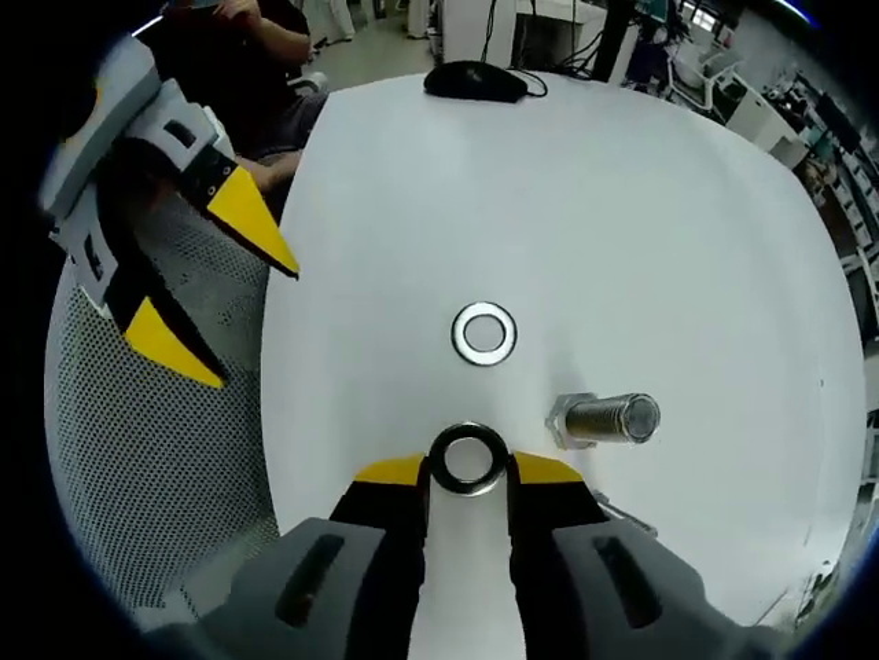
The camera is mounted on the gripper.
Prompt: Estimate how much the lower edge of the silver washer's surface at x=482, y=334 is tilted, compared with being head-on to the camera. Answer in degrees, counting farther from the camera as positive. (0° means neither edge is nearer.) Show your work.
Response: Normal (right, down, forward): x=-0.07, y=-0.30, z=-0.95
Result: -16

